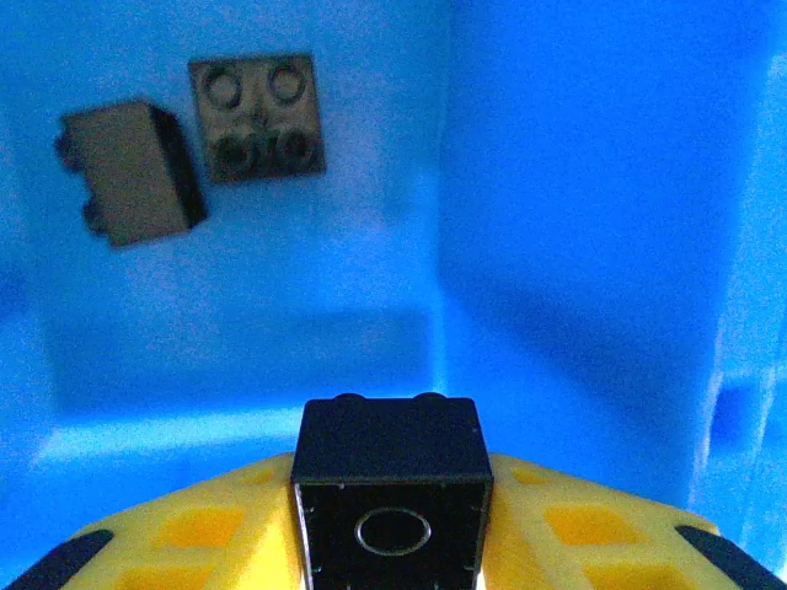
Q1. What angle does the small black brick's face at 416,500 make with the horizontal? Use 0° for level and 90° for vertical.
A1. 17 deg.

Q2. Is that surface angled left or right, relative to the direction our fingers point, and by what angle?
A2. 1 deg right.

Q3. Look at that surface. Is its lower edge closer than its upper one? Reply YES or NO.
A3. NO

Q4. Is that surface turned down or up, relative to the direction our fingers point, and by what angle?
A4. 1 deg down.

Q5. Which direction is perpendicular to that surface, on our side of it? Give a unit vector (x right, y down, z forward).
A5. (0.04, 0.45, -0.89)

